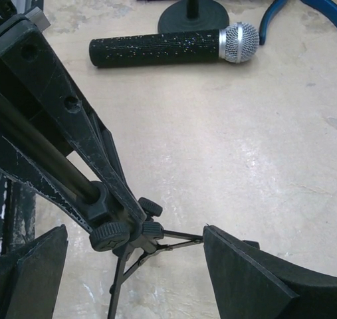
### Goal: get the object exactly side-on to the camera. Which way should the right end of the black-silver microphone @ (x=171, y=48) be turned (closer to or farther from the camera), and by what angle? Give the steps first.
Ends: right (x=258, y=42); left (x=89, y=54)
Axis, left to right (right, down, forward): x=0.99, y=0.02, z=-0.15
Result: turn it farther from the camera by 9 deg

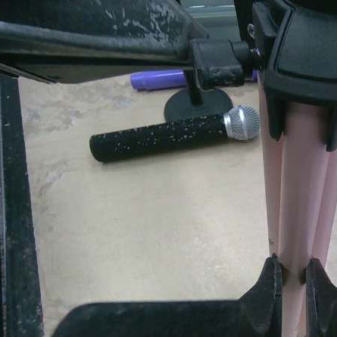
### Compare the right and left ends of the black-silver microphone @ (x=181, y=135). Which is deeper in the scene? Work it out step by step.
Ends: left (x=91, y=151); right (x=260, y=120)
Axis, right to left (right, down, forward): x=-0.95, y=0.20, z=0.24
Result: left

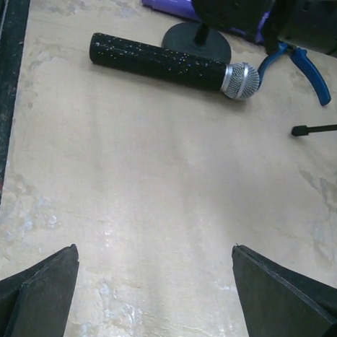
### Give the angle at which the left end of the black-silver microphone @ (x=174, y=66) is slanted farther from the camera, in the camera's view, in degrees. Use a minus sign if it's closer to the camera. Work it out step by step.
Ends: left (x=90, y=46); right (x=258, y=87)
Axis, right to left (right, down, forward): x=-0.97, y=-0.23, z=-0.06
Result: 0

